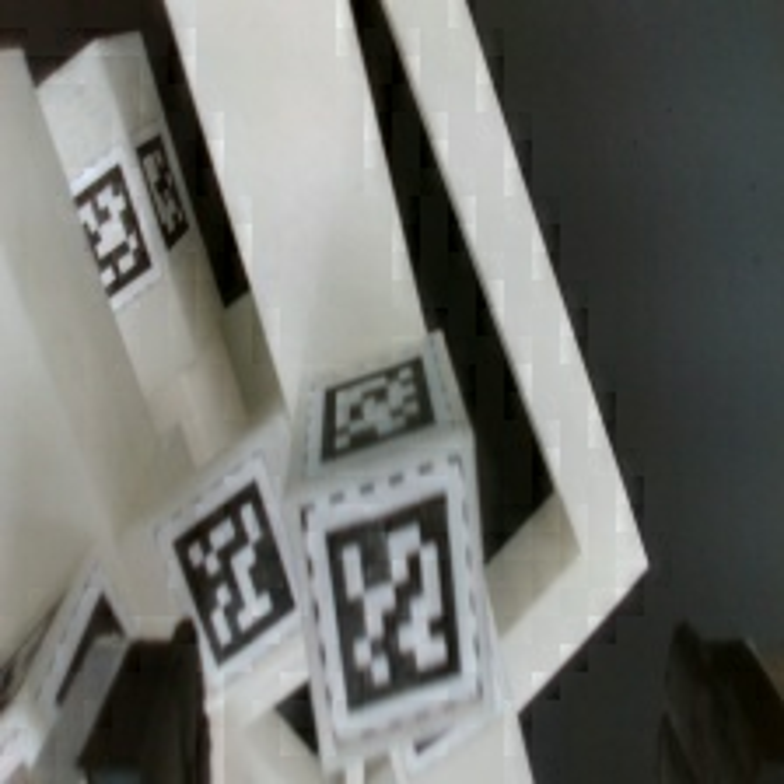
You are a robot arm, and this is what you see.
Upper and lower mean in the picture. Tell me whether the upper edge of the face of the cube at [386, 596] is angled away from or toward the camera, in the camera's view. toward
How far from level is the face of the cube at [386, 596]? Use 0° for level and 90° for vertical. 2 degrees
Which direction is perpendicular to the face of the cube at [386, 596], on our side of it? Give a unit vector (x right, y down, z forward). (0.04, 0.31, -0.95)
